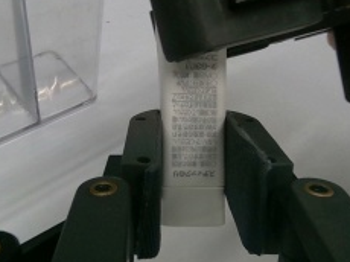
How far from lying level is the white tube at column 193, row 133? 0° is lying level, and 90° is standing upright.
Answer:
44 degrees
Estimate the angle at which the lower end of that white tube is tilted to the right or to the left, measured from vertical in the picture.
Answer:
right by 2 degrees
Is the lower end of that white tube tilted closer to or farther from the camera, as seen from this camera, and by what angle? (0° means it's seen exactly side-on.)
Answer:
farther by 6 degrees
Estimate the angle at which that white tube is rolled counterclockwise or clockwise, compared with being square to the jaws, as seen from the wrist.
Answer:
CCW by 2 degrees
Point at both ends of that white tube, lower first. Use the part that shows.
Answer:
column 196, row 226 and column 190, row 39
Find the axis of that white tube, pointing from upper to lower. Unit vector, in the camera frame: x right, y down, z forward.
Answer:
[0.04, 0.99, 0.09]
